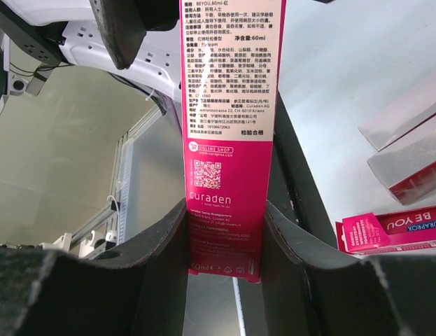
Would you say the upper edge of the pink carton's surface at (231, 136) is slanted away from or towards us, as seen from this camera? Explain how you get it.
Normal (right, down, forward): x=-0.14, y=0.33, z=-0.93
Result: Towards us.
